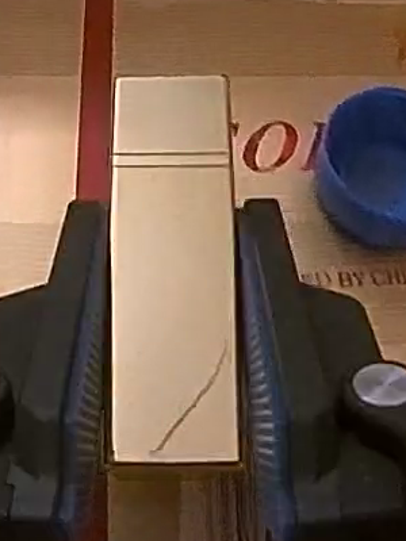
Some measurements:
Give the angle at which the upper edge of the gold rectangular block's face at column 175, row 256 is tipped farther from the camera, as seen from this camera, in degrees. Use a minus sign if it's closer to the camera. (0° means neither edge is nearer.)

20

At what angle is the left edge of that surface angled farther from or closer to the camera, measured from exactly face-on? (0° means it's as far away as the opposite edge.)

1° closer to the camera

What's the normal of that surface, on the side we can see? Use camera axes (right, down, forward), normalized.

(0.05, -0.32, -0.94)

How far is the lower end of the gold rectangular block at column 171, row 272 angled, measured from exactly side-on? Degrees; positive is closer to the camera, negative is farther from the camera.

20

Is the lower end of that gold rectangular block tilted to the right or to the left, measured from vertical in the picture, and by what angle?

2° to the right

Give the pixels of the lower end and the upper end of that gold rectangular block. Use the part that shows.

column 177, row 467 and column 166, row 76

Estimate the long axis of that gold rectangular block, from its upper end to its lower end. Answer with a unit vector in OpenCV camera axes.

(0.04, 0.94, -0.33)

